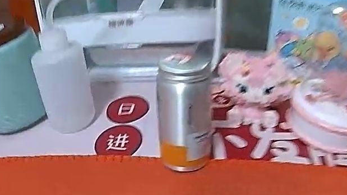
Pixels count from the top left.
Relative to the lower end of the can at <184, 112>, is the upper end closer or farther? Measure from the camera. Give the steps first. Ends: upper <183, 53>; lower <185, 171>
Axis, lower to upper (right, down, forward): (-0.03, -0.92, -0.40)
Result: Closer
